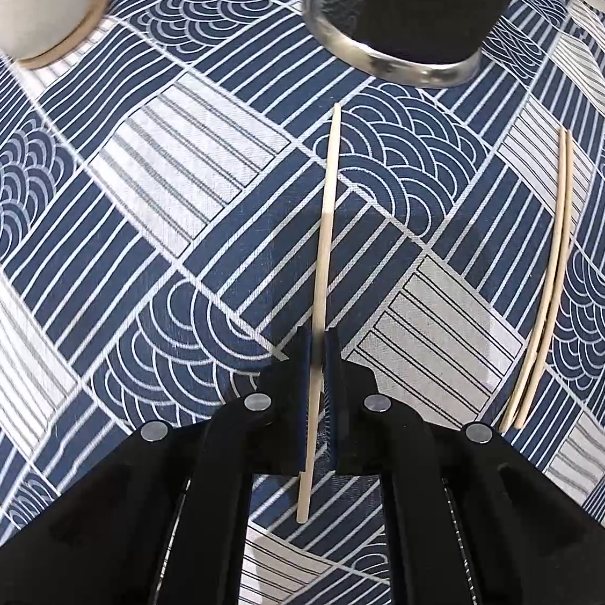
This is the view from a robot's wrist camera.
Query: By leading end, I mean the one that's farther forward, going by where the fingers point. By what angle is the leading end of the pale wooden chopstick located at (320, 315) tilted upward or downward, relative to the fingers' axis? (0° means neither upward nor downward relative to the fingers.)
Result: Up by 64°
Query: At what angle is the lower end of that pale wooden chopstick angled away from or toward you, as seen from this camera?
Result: Toward by 1°
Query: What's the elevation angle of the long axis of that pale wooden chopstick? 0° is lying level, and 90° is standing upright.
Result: 0°
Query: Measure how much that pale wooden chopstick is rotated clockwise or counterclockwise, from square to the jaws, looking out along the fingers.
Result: CW by 5°
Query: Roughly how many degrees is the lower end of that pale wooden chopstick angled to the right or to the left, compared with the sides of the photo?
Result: Left by 4°
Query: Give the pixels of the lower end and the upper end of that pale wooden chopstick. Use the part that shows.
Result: (303, 523) and (334, 103)
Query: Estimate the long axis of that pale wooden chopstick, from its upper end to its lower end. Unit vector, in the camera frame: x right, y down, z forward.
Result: (-0.08, 1.00, -0.05)
